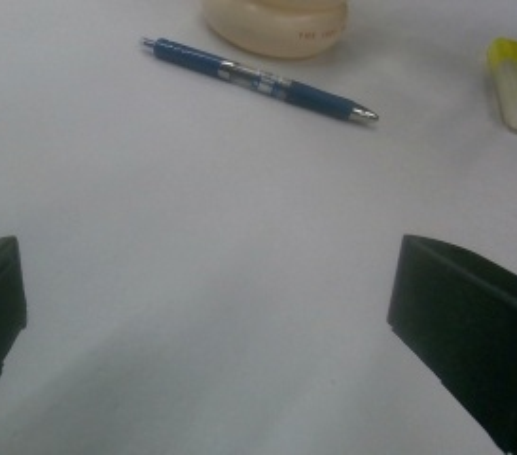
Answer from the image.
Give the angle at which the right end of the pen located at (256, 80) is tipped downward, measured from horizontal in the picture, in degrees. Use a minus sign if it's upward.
18

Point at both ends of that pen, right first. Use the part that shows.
(377, 120) and (141, 42)

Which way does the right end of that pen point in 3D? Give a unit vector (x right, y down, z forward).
[0.93, 0.37, 0.05]

